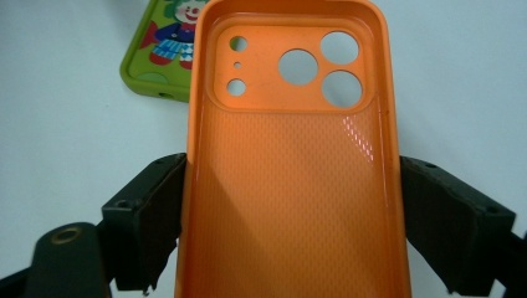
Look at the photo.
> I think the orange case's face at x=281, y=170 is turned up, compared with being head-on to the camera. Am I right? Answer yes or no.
yes
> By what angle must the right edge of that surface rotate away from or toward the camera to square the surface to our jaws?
turn it away from the camera by 1°
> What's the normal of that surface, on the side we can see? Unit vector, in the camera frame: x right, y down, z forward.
[-0.01, -0.24, -0.97]
